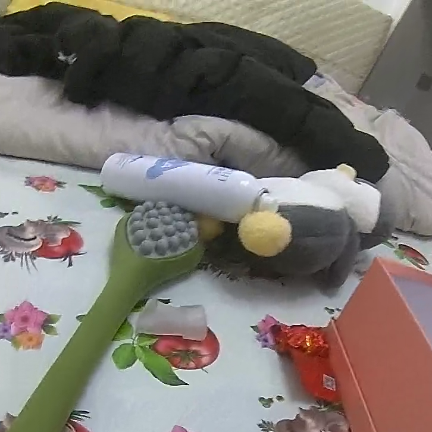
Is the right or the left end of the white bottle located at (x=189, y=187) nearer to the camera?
the right end
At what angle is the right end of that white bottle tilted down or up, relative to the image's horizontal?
12° down
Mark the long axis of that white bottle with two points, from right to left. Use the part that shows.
(x=276, y=207) and (x=101, y=170)
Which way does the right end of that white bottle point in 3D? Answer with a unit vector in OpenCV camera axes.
x=0.86, y=0.23, z=-0.45
